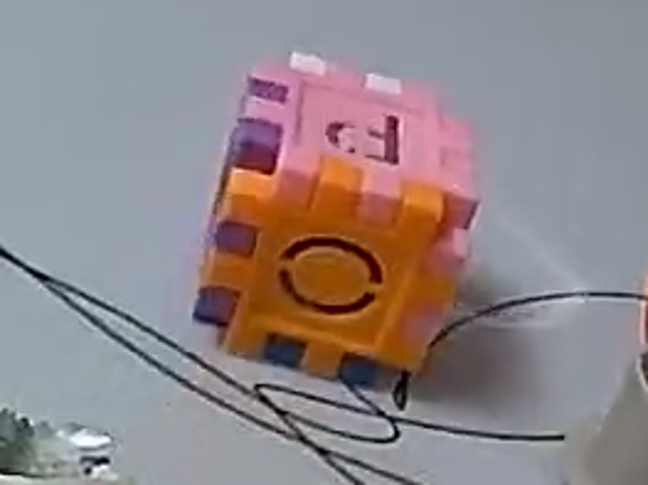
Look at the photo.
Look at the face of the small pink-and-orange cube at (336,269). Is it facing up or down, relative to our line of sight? Down
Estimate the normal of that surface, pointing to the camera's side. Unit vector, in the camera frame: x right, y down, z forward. [-0.04, 0.56, -0.83]
